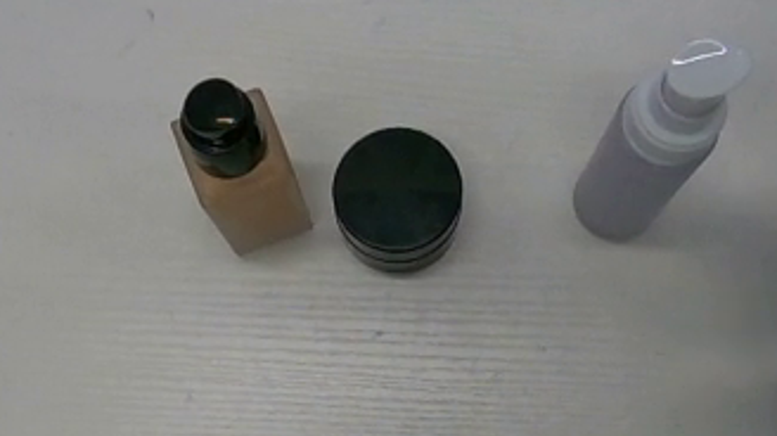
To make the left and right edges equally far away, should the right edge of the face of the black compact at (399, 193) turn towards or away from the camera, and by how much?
Turn it away from the camera by 1 degree
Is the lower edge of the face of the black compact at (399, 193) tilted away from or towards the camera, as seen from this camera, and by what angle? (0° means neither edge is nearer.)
Towards by 18 degrees
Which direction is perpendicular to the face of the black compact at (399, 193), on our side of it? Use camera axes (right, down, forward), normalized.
[-0.02, -0.28, -0.96]
